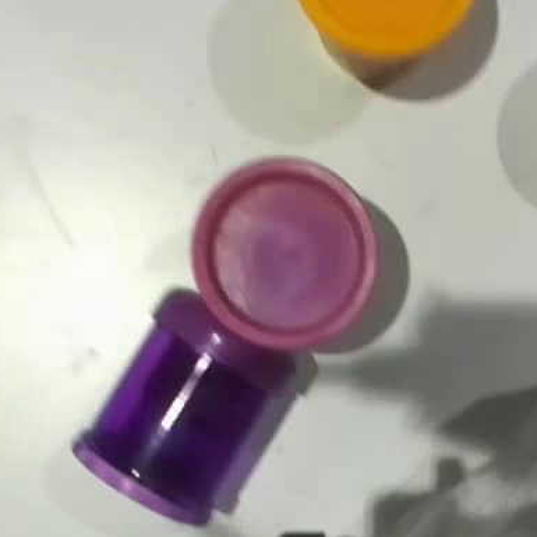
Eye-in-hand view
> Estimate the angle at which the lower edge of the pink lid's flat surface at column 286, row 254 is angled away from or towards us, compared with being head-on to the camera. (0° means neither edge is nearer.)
2 deg towards us
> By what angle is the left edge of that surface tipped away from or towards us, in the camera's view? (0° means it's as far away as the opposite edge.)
3 deg away from us
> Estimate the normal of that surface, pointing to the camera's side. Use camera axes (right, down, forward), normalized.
x=-0.07, y=-0.03, z=-1.00
